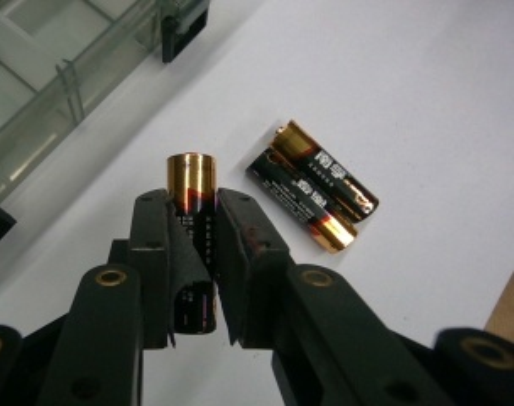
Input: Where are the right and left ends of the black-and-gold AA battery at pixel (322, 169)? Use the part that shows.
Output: (371, 213) and (277, 129)
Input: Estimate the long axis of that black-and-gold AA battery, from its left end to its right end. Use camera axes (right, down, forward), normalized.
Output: (0.72, 0.70, 0.05)
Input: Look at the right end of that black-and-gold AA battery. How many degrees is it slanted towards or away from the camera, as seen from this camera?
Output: 6 degrees away
